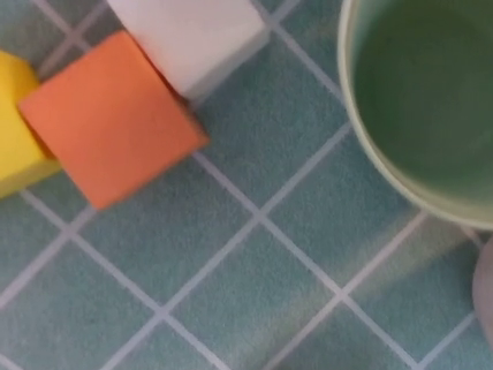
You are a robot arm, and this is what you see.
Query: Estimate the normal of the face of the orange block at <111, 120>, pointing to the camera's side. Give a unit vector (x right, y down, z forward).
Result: x=-0.05, y=0.01, z=-1.00
